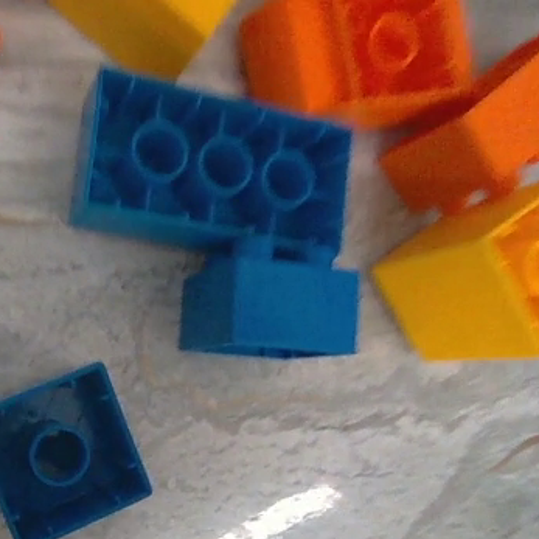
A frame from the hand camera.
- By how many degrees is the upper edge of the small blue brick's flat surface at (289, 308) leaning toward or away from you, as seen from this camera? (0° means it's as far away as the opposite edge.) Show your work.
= Normal (right, down, forward): (0.48, -0.15, -0.86)
Result: 6° away
